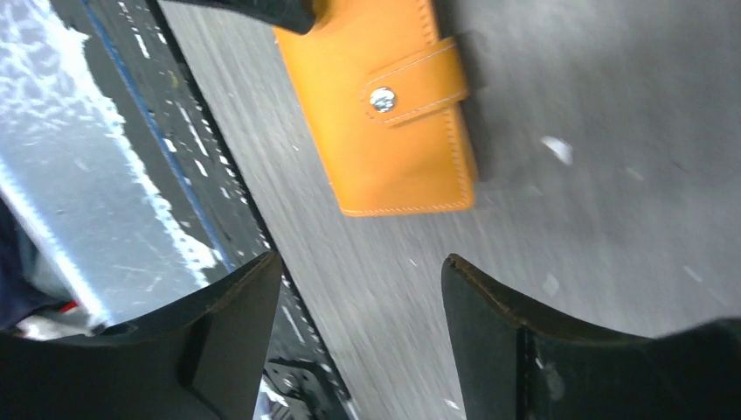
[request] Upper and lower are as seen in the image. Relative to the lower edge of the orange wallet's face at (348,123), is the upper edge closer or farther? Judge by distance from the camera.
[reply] closer
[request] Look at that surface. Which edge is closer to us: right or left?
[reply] the right edge
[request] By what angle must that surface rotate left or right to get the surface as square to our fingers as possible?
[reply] turn it 28° right
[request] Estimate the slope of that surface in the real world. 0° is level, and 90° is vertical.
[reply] 3°
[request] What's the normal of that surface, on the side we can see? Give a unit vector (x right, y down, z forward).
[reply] (-0.44, 0.45, -0.77)
